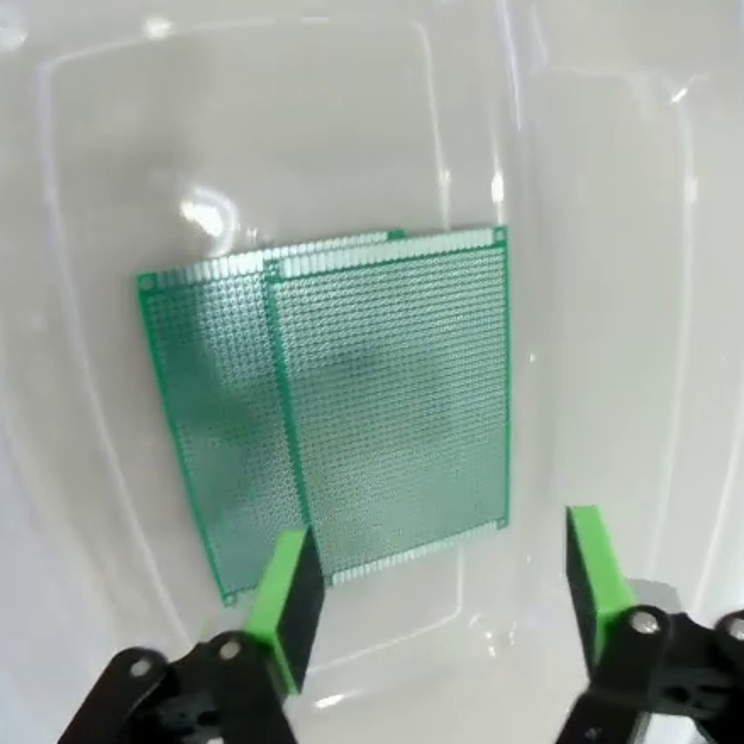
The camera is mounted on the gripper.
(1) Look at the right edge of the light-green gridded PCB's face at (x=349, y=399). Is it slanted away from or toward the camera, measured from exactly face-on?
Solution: Away from the camera
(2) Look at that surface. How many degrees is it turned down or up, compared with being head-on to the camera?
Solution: Down by 23°
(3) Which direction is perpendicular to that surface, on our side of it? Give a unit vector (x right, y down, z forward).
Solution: x=0.35, y=0.33, z=-0.88
